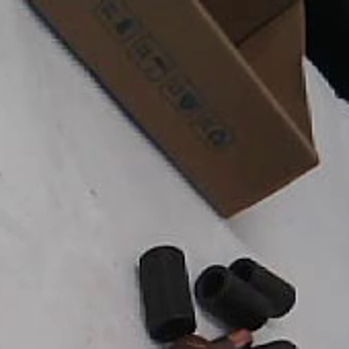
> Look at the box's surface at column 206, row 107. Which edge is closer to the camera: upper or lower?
Upper.
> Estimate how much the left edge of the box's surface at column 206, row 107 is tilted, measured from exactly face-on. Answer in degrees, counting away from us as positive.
-2
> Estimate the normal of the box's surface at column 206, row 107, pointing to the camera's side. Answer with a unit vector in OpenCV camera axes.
x=0.01, y=0.61, z=-0.79
